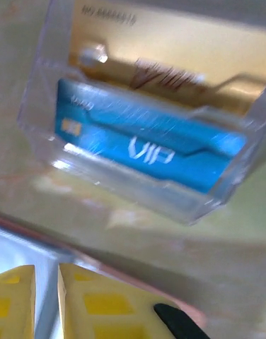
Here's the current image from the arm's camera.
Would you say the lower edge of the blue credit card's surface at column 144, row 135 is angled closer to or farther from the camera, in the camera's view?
farther
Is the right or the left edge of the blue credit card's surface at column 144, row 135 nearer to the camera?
right
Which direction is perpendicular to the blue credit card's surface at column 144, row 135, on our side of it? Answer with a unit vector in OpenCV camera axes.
[-0.31, 0.62, -0.72]
